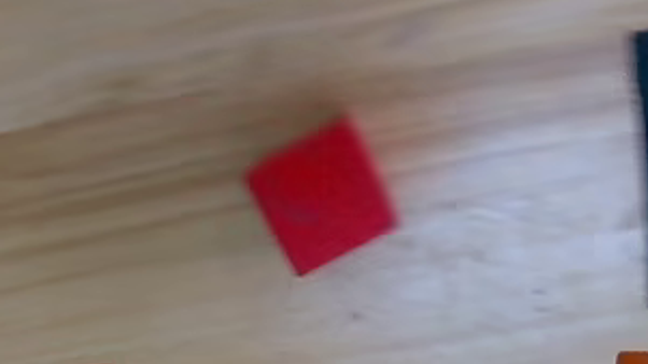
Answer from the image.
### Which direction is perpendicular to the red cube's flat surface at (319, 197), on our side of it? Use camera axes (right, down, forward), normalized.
[-0.05, 0.14, -0.99]

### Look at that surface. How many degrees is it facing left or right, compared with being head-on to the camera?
left by 3°

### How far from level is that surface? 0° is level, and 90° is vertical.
1°

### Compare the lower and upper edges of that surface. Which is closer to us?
the upper edge

